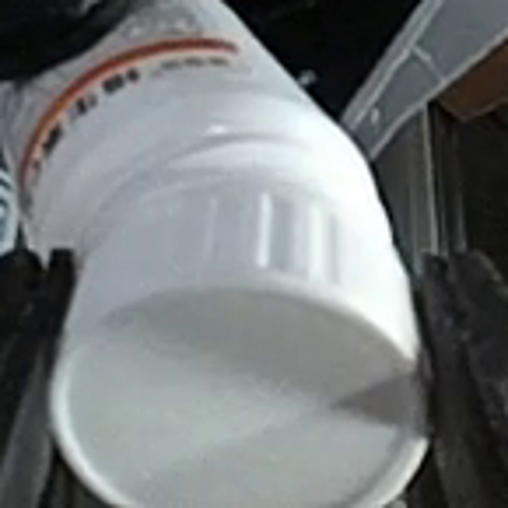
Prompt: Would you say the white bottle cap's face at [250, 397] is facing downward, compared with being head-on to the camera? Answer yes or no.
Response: Yes

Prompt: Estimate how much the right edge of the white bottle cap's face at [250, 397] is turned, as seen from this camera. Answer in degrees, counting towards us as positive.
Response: 3

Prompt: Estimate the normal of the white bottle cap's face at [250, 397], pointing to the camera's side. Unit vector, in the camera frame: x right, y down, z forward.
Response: (-0.03, 0.58, -0.81)

